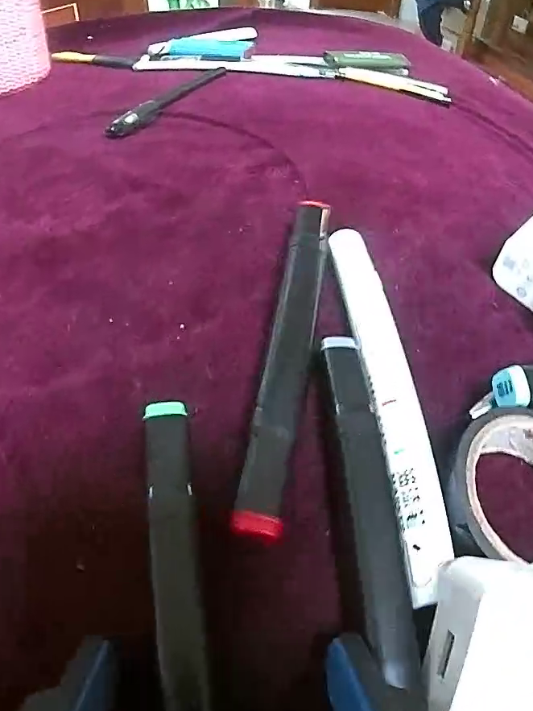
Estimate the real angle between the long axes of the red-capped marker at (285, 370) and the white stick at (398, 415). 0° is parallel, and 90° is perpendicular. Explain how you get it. Ends: lower (251, 539); upper (316, 202)
Axis, upper to lower (right, down, forward): [-0.17, 0.75, -0.64]
Other ends: upper (341, 230); lower (436, 606)
Other axis, lower to upper: [-0.09, -0.76, 0.65]
Result: 15 degrees.
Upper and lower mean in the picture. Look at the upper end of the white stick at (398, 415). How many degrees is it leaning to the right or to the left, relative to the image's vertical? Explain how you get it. Ends: upper (341, 230); lower (436, 606)
Result: Left by 14 degrees.
